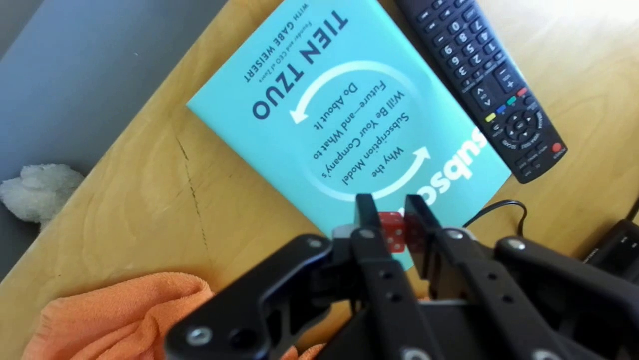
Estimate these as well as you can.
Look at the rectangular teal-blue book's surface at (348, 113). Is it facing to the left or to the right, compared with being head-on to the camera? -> To the right.
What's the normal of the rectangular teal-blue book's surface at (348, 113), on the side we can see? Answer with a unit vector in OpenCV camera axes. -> [0.09, 0.26, -0.96]
